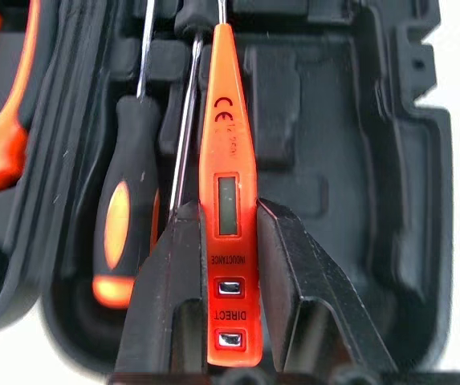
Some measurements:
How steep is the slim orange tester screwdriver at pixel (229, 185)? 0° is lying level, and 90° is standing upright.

6 deg

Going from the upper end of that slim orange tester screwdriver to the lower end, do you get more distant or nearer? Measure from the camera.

Nearer

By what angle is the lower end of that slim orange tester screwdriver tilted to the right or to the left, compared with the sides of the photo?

To the right by 2 deg

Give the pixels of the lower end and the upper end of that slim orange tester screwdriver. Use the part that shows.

(236, 366) and (221, 0)

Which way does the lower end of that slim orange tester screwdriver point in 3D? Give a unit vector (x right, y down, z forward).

(0.04, 0.98, -0.20)

